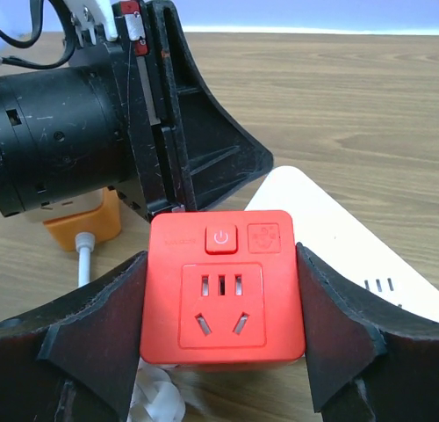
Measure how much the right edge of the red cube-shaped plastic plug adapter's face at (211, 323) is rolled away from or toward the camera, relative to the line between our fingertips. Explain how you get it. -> Normal (right, down, forward): [-0.04, -0.38, -0.92]
Line between the fingertips: [1.00, -0.01, -0.05]
Result: Away by 1°.
